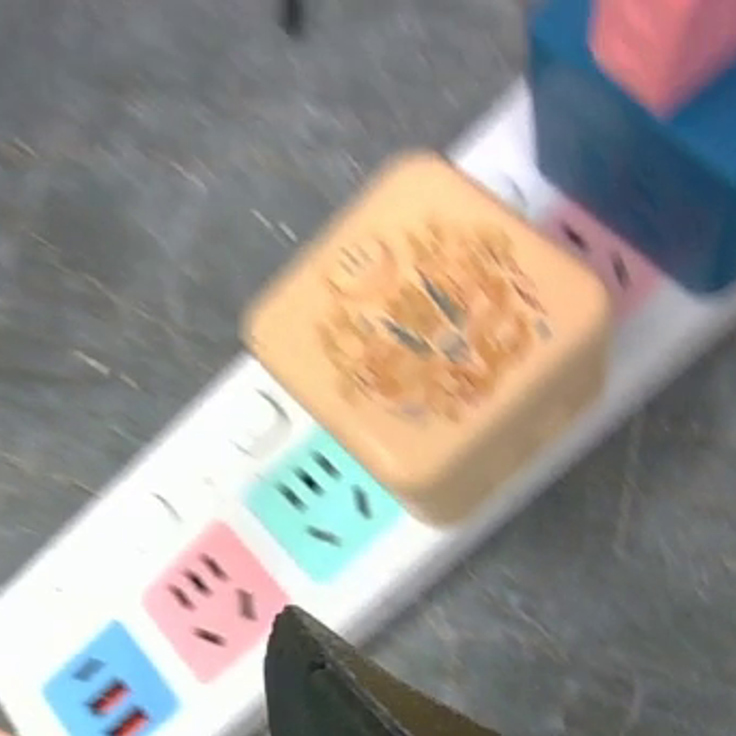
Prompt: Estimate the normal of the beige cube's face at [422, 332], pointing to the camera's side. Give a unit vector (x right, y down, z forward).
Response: (-0.19, -0.29, -0.94)

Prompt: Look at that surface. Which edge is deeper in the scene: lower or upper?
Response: The upper edge

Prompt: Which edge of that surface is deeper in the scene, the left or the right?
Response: The left edge

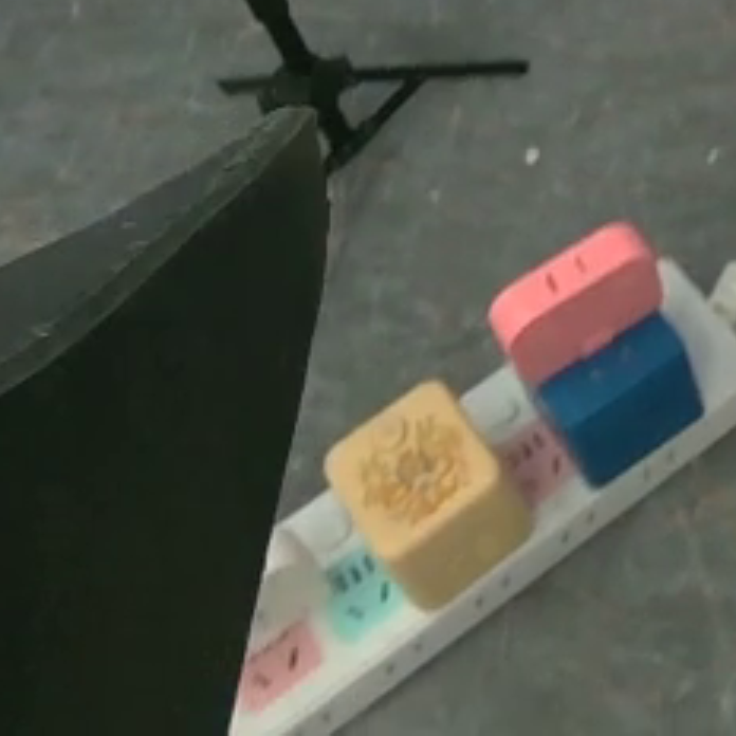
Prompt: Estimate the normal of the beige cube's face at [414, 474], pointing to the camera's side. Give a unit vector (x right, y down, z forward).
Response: (-0.33, -0.44, -0.83)

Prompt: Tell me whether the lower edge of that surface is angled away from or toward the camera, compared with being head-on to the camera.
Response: Toward the camera

